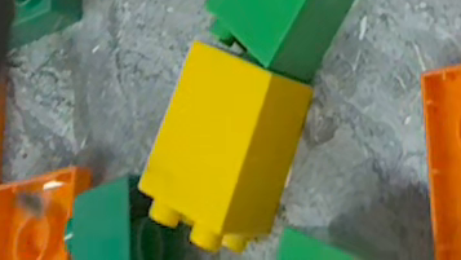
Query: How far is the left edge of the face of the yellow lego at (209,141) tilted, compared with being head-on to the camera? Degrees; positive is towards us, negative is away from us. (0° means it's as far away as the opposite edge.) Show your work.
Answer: Normal (right, down, forward): x=-0.48, y=-0.11, z=-0.87
Result: -30
